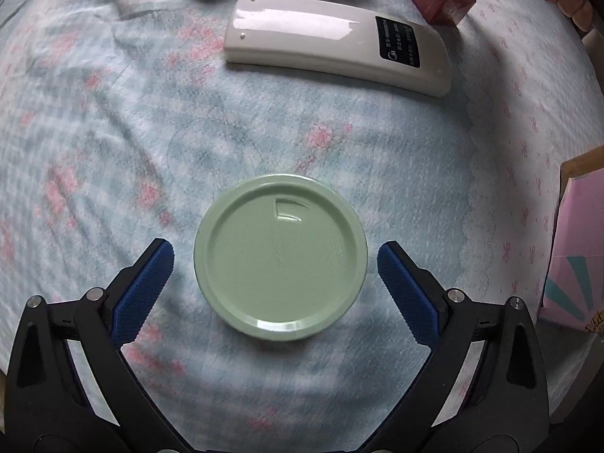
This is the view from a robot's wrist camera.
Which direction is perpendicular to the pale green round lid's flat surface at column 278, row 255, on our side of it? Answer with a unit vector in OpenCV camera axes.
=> x=0.11, y=0.01, z=-0.99
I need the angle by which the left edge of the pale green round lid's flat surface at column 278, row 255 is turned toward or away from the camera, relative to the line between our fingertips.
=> 0°
